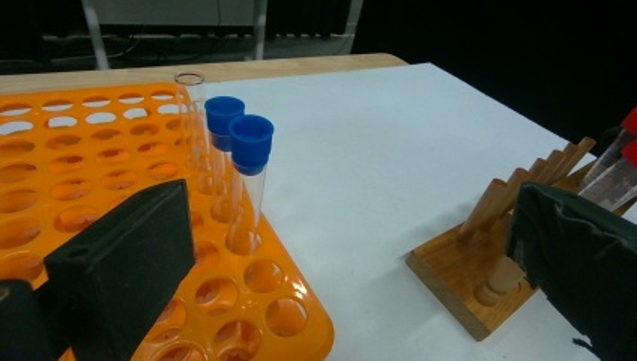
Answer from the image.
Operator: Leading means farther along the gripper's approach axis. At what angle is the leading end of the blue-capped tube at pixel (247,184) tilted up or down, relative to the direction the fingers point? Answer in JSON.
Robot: {"direction": "down", "degrees": 63}
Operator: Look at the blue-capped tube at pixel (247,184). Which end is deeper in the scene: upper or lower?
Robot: The lower end
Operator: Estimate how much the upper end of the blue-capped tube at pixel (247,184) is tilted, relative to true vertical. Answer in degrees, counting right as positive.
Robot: 1
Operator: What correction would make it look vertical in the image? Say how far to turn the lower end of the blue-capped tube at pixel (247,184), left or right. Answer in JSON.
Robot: {"turn": "right", "degrees": 5}
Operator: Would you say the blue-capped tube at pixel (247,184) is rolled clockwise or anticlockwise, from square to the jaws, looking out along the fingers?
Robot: Clockwise
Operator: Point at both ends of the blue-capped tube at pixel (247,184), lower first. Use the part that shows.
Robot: (241,254) and (254,115)
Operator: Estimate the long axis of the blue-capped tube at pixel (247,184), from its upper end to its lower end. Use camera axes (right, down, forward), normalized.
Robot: x=-0.22, y=0.69, z=0.69
